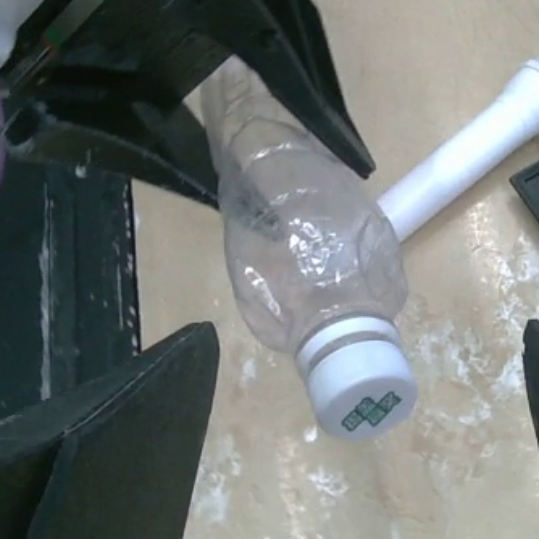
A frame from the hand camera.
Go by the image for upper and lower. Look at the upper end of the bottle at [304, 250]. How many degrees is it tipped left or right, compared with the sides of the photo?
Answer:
23 deg left
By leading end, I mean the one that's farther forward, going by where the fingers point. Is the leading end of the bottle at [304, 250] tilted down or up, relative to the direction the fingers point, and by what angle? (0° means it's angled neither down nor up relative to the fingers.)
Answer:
1 deg up
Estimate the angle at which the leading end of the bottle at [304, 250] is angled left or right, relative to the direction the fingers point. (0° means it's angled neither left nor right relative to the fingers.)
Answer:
21 deg left
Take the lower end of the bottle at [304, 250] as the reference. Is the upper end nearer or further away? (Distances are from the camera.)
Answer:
further away
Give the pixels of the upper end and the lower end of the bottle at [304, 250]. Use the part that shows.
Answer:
[226, 61] and [380, 434]
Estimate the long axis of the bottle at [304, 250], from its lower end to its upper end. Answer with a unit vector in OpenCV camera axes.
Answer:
[-0.26, -0.74, 0.62]
